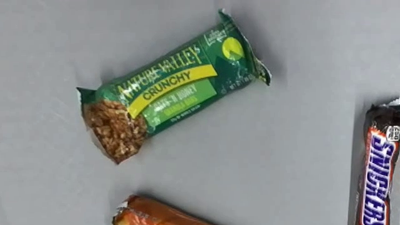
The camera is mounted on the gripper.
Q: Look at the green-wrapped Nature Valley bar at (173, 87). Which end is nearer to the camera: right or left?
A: right
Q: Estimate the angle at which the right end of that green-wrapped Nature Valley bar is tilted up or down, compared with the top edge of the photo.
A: up by 31°
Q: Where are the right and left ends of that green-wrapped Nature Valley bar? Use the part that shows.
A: (251, 40) and (91, 135)
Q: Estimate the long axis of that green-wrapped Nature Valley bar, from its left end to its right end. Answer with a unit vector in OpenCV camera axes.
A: x=0.82, y=-0.49, z=-0.28
